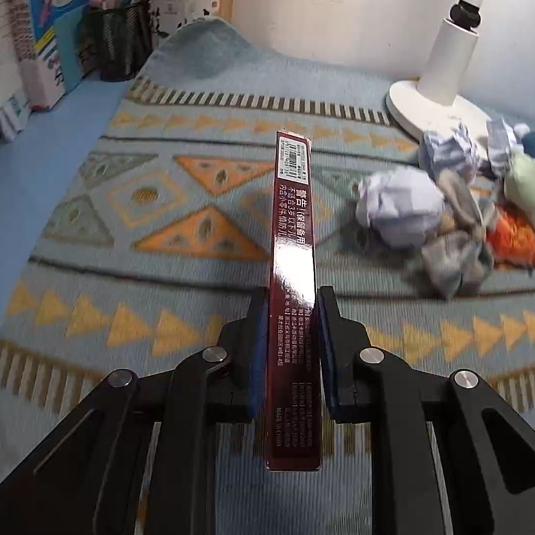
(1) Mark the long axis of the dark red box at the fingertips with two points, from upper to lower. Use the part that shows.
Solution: (291, 131) and (294, 470)
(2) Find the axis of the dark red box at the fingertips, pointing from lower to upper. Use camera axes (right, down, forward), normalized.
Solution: x=0.04, y=-0.85, z=0.52
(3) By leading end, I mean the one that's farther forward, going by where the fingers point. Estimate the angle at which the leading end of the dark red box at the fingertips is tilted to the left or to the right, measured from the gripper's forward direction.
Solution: 0°
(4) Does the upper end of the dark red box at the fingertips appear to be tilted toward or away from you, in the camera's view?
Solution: Away from me
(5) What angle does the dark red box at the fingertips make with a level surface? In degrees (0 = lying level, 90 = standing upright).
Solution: 1°
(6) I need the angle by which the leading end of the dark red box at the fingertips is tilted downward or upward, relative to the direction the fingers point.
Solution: Upward by 34°
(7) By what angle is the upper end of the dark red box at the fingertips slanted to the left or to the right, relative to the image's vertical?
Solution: 0°
